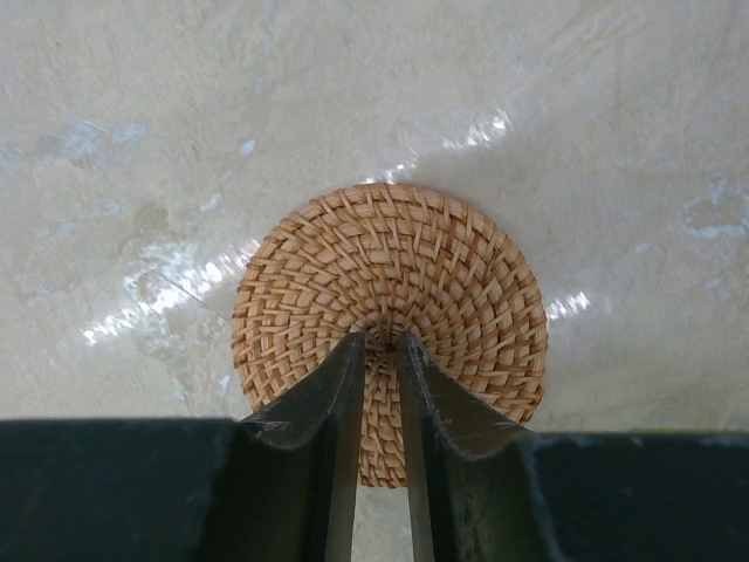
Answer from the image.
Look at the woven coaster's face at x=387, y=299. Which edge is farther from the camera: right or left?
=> Left.
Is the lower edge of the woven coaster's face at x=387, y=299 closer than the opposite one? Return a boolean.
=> False
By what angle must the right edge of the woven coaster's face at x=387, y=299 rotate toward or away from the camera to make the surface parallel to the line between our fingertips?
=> Turn it 10° away from the camera.
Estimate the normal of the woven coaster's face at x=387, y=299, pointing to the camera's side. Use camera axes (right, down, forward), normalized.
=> x=-0.20, y=0.13, z=-0.97
